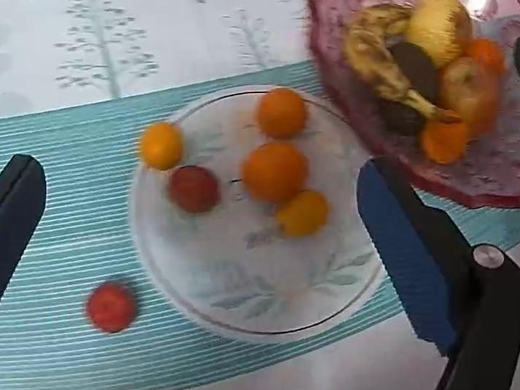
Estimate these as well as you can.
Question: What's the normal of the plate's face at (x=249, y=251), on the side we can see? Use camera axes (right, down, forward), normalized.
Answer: [0.17, -0.33, -0.93]

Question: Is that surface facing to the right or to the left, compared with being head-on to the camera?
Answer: To the right.

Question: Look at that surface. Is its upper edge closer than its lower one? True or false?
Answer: False.

